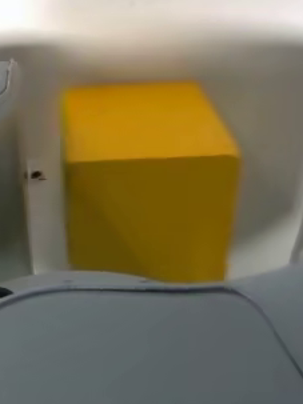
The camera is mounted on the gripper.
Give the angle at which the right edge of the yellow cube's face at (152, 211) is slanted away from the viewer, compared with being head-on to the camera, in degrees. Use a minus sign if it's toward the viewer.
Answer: 10
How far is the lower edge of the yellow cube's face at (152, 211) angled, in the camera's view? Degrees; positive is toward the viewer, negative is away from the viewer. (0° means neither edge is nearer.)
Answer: -34
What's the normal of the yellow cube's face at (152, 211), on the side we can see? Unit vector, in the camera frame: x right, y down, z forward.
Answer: (0.14, 0.54, -0.83)
